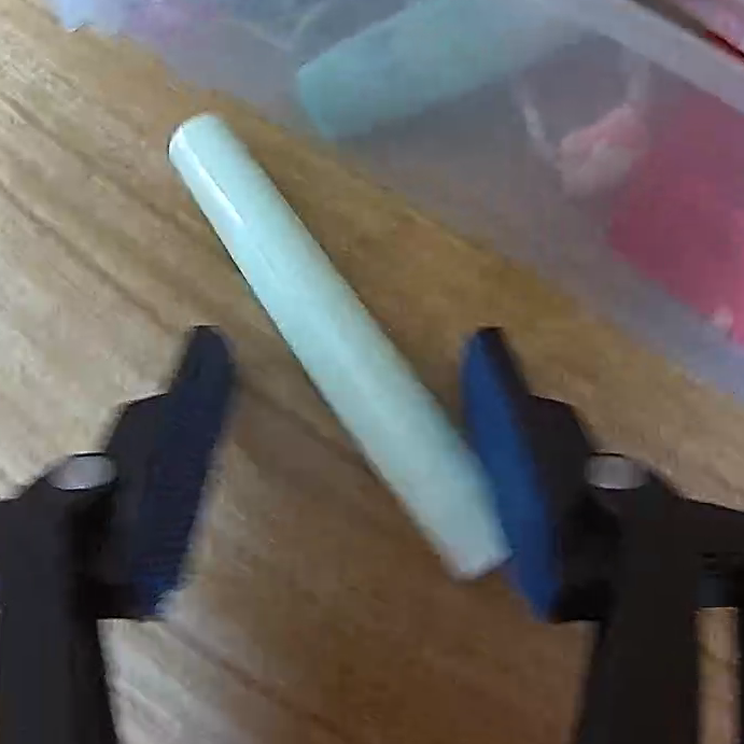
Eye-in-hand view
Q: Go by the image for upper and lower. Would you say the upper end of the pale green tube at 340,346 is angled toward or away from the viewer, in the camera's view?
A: Away.
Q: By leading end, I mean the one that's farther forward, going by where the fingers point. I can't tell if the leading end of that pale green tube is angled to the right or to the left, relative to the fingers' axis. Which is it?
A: Left.
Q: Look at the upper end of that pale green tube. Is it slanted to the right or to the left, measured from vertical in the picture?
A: Left.
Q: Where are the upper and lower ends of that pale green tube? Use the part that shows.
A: 189,120 and 498,564
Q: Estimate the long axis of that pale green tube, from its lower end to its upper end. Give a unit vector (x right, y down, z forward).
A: x=-0.56, y=-0.80, z=0.20
